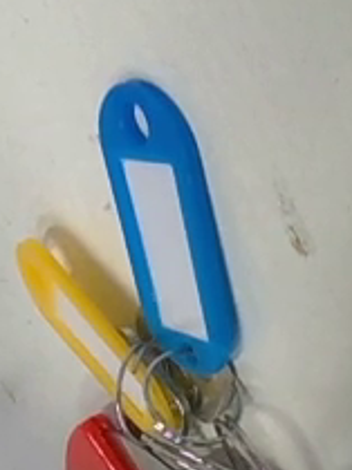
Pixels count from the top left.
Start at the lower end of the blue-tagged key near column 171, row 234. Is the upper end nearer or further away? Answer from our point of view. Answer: Nearer
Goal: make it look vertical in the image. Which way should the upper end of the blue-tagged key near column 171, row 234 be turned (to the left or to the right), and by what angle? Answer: Turn it 13 degrees right
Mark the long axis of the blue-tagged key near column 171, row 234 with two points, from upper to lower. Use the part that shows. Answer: column 135, row 79 and column 205, row 376
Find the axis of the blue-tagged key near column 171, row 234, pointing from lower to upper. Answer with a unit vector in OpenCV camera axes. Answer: (-0.20, -0.94, -0.29)
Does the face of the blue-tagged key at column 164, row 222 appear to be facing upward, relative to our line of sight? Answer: No
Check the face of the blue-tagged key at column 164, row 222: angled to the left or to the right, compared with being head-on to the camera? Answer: Left
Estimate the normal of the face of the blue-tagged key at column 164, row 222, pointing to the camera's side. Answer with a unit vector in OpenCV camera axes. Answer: (-0.77, 0.33, -0.54)
